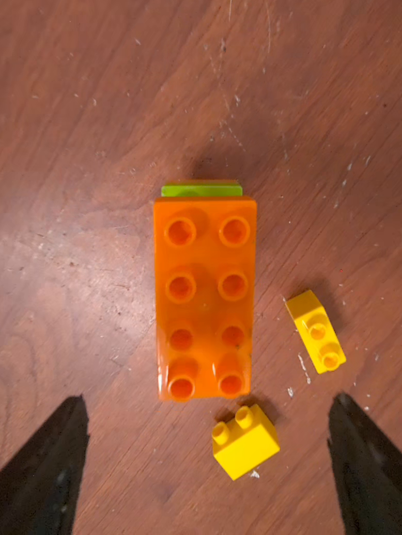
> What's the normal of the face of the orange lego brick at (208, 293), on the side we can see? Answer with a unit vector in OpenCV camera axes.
(-0.01, 0.27, -0.96)
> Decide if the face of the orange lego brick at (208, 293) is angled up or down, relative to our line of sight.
Down
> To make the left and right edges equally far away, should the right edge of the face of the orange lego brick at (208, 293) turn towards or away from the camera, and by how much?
0°
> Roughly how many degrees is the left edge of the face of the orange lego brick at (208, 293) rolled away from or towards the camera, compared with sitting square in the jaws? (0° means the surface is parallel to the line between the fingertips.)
1° towards
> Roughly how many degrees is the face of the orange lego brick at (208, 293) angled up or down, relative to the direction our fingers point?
18° up
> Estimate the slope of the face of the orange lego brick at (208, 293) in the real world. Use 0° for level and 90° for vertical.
4°
